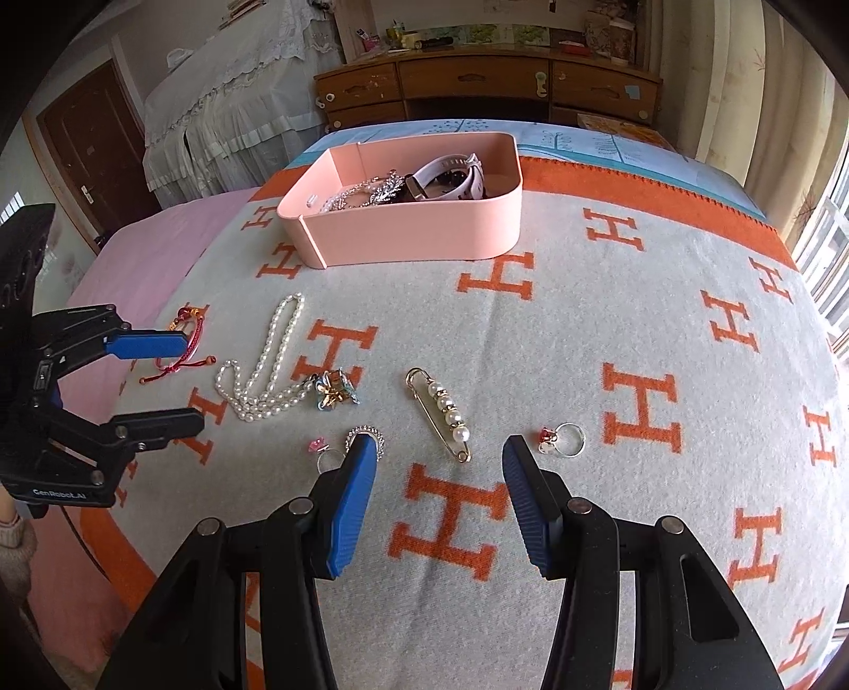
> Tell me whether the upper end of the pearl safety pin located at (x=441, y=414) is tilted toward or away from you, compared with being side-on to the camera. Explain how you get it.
Ends: upper (x=413, y=367); lower (x=469, y=461)
Axis, lower to upper (right, down, forward): (-0.45, -0.70, 0.55)
Result: away
